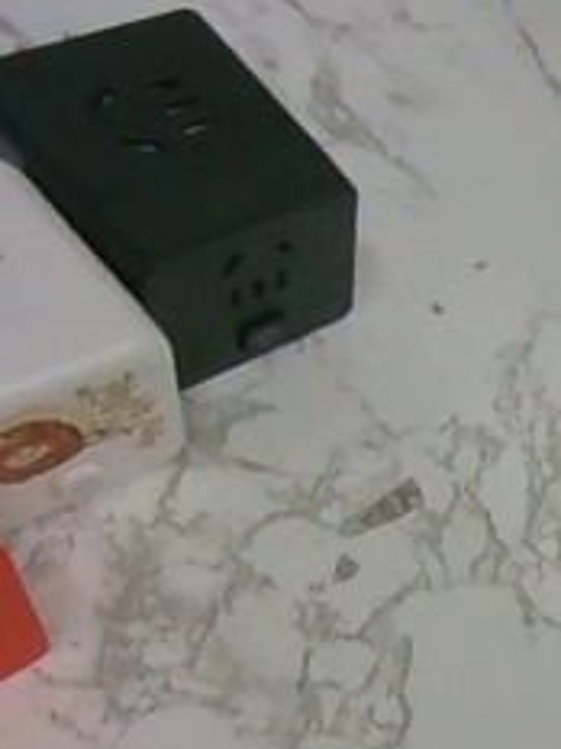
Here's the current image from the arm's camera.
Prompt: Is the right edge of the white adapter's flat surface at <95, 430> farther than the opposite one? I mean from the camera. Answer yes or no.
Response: yes

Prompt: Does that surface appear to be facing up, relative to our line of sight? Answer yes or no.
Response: no

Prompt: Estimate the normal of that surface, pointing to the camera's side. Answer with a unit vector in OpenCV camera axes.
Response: [0.53, 0.71, -0.46]

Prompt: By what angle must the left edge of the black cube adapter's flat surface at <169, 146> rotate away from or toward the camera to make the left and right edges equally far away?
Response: turn it 1 deg away from the camera

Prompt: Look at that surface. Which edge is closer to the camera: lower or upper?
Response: lower

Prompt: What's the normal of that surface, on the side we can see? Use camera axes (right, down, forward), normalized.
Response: [0.03, -0.54, -0.84]

